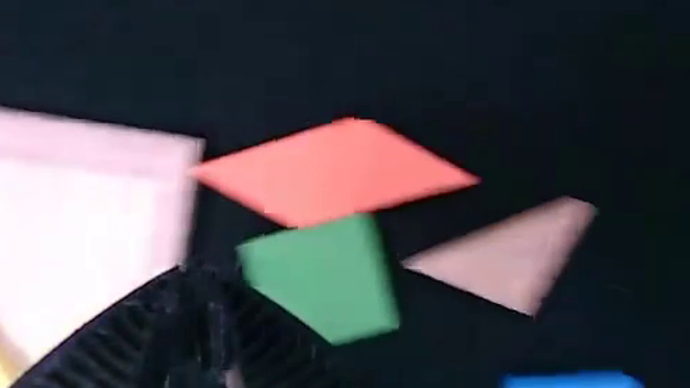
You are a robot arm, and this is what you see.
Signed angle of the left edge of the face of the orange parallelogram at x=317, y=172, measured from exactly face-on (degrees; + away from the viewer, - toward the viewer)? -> -2
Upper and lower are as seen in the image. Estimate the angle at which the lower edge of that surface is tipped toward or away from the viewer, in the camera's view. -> away by 3 degrees
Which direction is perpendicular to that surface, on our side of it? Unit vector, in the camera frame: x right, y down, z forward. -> (0.08, 0.09, -0.99)
